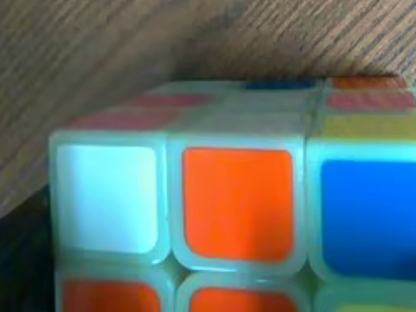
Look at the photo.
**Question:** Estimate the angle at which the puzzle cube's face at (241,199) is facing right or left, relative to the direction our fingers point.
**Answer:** Left by 12°.

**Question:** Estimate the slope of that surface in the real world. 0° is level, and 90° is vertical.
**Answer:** 0°.

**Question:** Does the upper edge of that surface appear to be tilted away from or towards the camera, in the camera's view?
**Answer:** Towards.

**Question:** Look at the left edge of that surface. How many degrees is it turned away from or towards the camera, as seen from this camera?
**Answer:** Away by 12°.

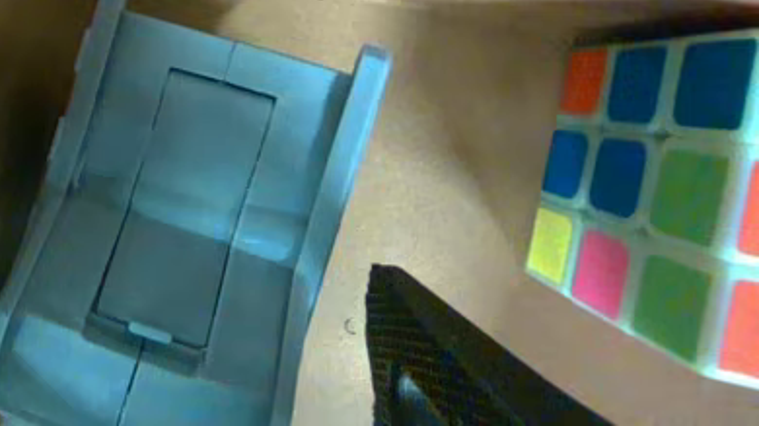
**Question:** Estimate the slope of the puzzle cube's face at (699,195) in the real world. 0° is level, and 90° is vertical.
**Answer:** 88°.

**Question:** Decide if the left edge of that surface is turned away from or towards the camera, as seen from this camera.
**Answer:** Away.

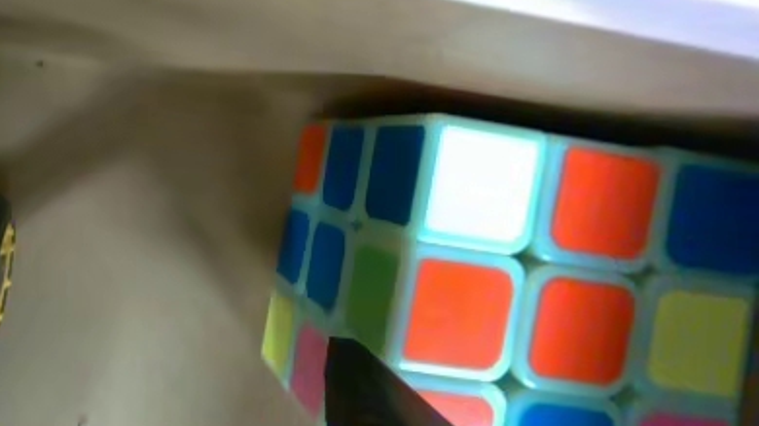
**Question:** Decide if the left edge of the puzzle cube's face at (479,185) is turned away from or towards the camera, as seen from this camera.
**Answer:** Towards.

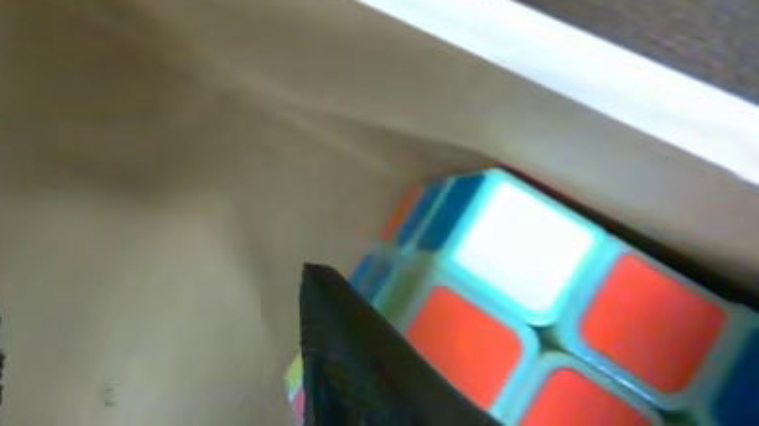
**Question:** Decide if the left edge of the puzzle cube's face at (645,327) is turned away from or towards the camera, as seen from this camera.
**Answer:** Towards.

